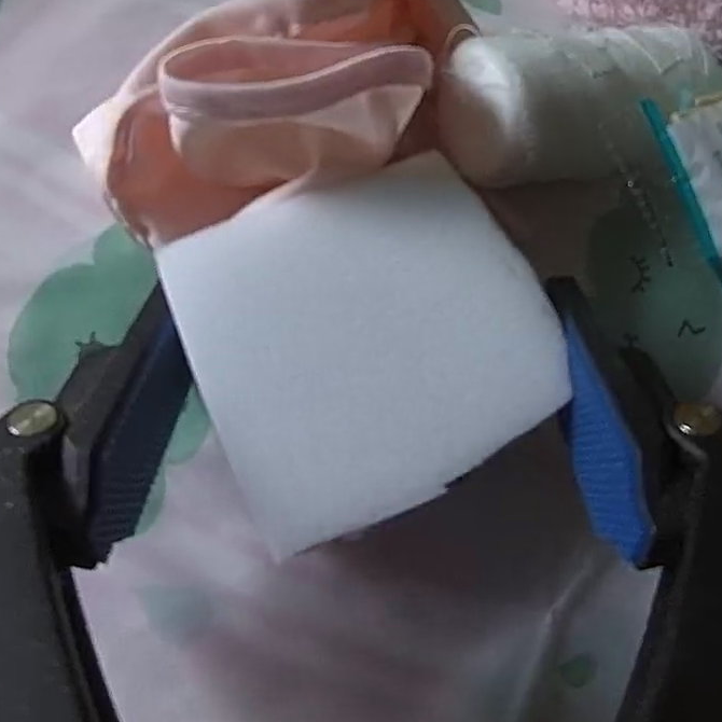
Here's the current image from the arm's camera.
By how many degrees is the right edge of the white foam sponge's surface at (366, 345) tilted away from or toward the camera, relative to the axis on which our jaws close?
Away from the camera by 4°.
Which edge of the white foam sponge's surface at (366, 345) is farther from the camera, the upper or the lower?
The upper edge.
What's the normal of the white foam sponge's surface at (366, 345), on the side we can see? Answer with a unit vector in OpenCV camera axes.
x=0.08, y=-0.28, z=-0.96
